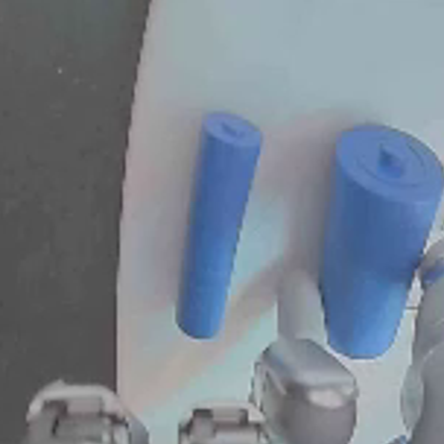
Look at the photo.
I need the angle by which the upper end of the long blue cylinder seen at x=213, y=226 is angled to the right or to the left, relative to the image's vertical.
Right by 10°
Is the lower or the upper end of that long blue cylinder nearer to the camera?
Upper
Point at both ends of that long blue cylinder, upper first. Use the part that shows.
x=234, y=115 and x=197, y=337
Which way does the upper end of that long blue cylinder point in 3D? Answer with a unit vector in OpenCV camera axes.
(0.18, -0.85, -0.50)
